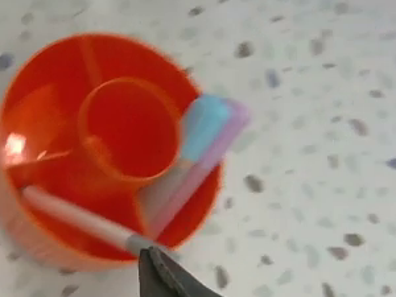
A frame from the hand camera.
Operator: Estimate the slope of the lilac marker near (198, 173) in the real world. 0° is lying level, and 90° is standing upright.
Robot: 43°.
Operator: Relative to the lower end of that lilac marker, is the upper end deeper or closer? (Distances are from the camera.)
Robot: Closer.
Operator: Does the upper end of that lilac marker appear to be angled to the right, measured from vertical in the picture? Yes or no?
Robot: Yes.
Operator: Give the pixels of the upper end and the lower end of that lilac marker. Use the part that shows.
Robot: (248, 108) and (151, 235)
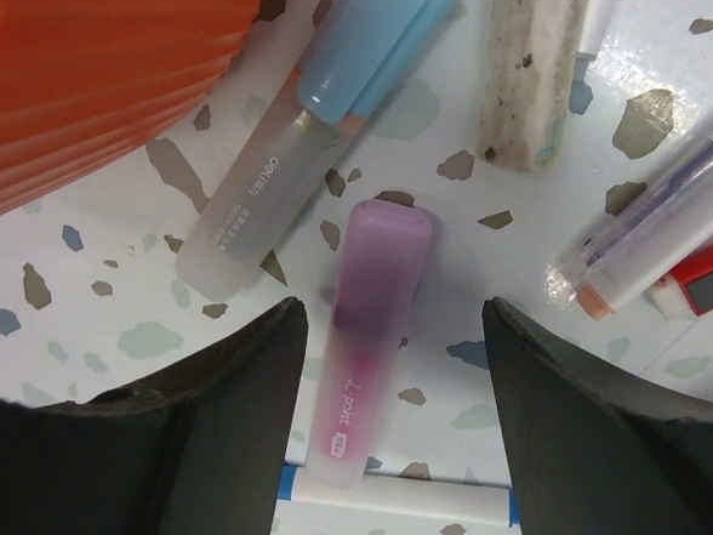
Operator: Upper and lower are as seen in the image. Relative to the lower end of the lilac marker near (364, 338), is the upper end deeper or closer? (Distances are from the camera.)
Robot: Closer.
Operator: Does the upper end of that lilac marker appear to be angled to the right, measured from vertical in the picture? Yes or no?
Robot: Yes.
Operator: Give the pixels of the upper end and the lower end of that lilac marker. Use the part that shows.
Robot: (396, 204) and (329, 485)
